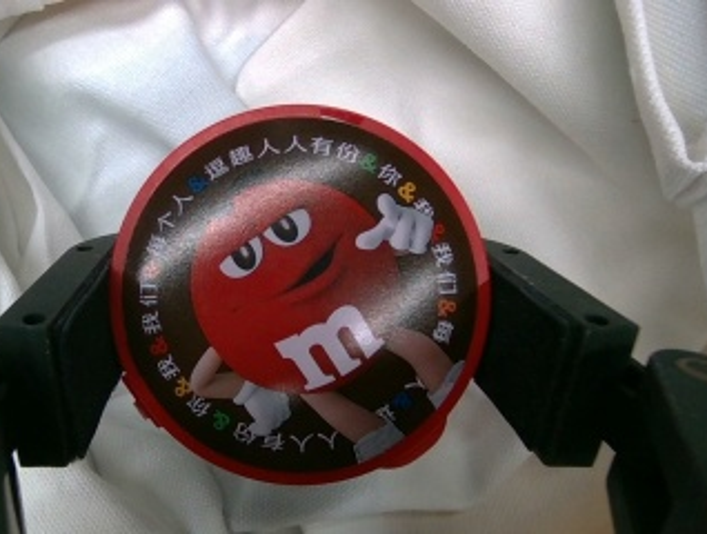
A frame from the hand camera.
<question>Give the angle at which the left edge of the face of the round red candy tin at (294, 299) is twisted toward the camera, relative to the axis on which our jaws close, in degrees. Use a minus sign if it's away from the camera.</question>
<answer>-2</answer>
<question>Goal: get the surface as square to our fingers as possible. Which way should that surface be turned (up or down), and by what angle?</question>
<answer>Turn it down by 18°.</answer>
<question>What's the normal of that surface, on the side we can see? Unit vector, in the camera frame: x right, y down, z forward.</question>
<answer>[0.16, -0.01, -0.99]</answer>
